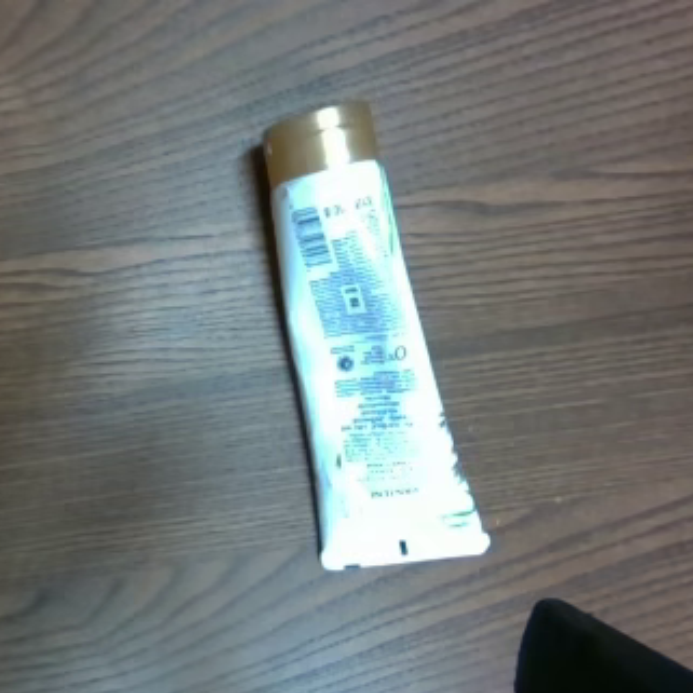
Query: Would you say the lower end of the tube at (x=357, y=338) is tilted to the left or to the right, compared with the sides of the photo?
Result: To the right.
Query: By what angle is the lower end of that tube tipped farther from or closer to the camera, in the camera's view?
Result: 12 degrees farther from the camera.
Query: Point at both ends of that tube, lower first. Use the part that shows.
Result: (x=403, y=563) and (x=310, y=113)
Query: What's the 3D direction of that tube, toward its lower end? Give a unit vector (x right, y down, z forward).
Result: x=0.20, y=0.96, z=0.19
